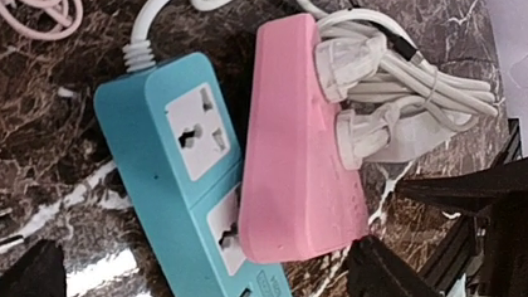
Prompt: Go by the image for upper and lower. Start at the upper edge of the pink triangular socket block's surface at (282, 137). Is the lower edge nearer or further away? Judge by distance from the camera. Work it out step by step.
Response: Normal (right, down, forward): (-0.30, -0.48, -0.83)
Result: Nearer.

